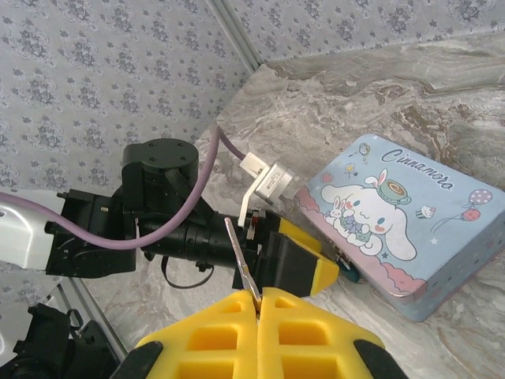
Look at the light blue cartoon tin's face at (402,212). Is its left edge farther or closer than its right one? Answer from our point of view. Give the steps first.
Normal (right, down, forward): [-0.51, -0.59, -0.63]
Result: Farther

